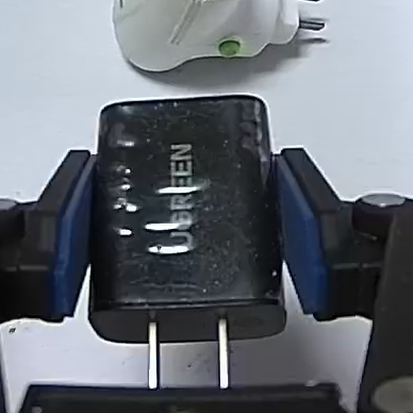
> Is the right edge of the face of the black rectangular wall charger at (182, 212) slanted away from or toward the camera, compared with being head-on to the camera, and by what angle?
toward by 3 degrees
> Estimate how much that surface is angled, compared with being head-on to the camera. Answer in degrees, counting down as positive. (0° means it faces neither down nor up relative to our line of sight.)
-26
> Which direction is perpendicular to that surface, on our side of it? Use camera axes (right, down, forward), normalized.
x=-0.02, y=-0.45, z=-0.89
